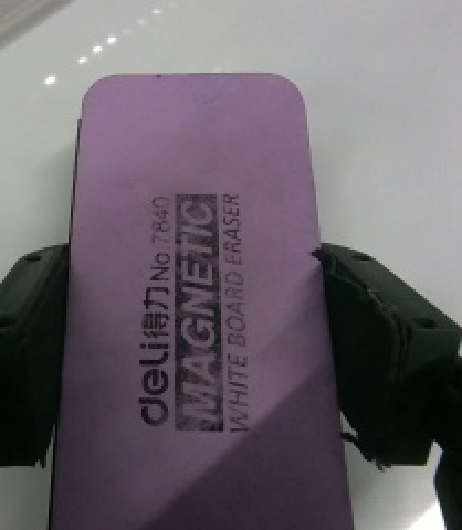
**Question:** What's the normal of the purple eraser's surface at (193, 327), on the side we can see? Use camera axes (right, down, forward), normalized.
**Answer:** [0.13, -0.34, -0.93]

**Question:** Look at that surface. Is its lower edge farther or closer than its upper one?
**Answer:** closer

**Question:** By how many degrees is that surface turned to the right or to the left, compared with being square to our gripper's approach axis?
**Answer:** 2 degrees left

